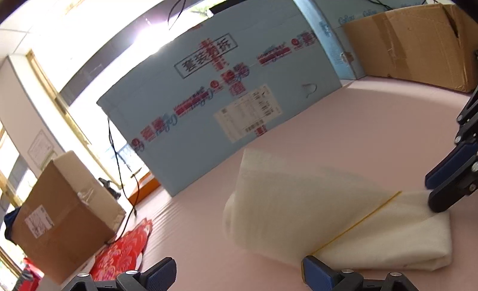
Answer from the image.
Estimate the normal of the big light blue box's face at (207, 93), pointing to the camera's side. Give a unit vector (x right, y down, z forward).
(0.16, 0.18, -0.97)
